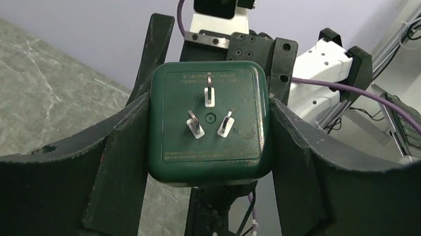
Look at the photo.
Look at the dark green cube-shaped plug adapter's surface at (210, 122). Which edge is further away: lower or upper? the upper edge
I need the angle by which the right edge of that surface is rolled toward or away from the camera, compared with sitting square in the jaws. away from the camera by 2 degrees
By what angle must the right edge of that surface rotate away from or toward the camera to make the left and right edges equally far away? turn it away from the camera by 1 degree
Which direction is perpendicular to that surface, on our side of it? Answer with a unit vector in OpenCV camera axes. x=-0.02, y=-0.20, z=-0.98
